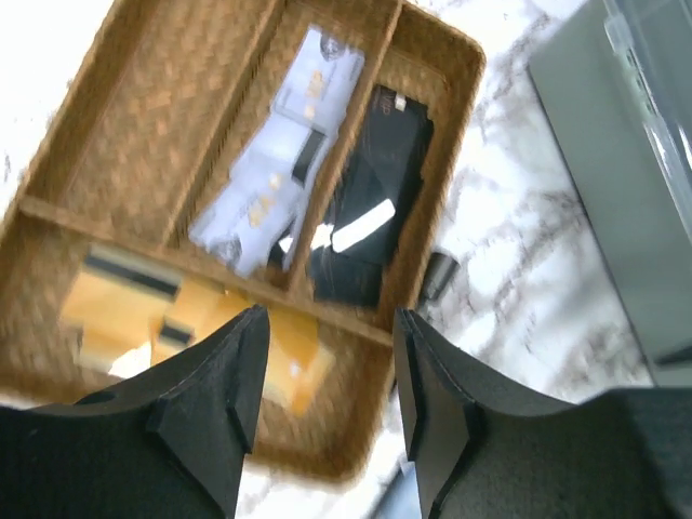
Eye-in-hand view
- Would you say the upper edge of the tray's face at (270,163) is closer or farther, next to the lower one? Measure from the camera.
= farther
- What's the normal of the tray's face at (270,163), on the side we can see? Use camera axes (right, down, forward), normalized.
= (0.27, -0.11, -0.96)
